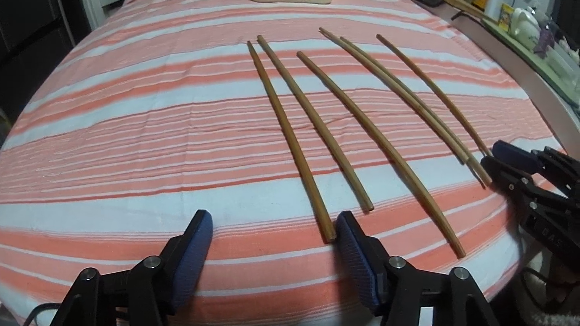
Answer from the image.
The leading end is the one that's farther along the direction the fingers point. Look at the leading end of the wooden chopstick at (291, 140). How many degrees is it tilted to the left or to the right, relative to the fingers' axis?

17 degrees left

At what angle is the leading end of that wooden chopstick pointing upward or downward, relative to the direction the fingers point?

35 degrees up

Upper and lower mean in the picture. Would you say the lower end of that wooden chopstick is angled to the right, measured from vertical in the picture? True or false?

true

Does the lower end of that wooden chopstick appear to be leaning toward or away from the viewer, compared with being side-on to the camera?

toward

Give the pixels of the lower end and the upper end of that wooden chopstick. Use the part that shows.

(332, 241) and (247, 41)

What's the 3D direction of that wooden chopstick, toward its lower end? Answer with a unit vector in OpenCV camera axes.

x=0.29, y=0.77, z=-0.57

